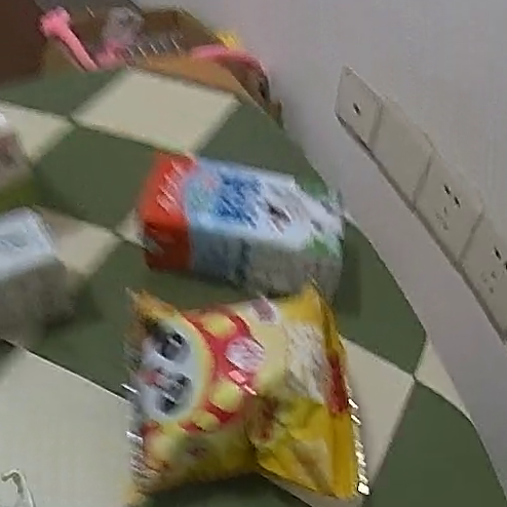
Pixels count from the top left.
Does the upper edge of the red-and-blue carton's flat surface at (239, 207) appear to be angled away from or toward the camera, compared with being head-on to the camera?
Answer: Away from the camera.
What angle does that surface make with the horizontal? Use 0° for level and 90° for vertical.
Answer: 3 degrees.
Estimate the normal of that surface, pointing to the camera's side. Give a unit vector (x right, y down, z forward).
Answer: x=0.11, y=-0.68, z=-0.72
